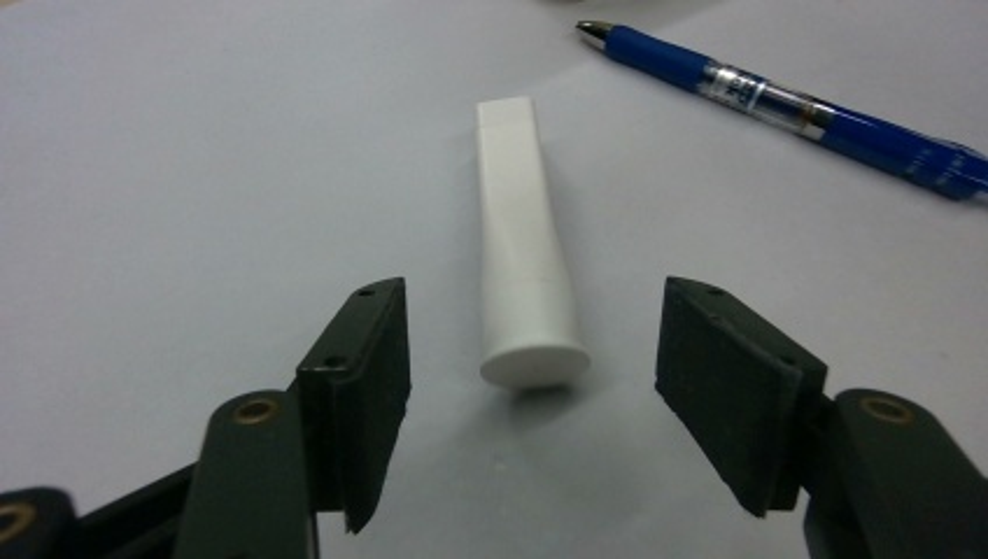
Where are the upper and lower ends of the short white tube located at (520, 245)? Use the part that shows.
(503, 99) and (536, 388)
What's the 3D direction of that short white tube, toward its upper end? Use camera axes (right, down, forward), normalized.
[-0.06, -0.82, 0.57]
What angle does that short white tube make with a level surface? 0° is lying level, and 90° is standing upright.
5 degrees
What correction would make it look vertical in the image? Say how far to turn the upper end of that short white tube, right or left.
turn it 6 degrees right
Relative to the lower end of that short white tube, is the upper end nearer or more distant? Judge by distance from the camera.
more distant
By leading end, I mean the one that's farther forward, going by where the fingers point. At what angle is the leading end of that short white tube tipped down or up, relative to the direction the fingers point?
37 degrees up
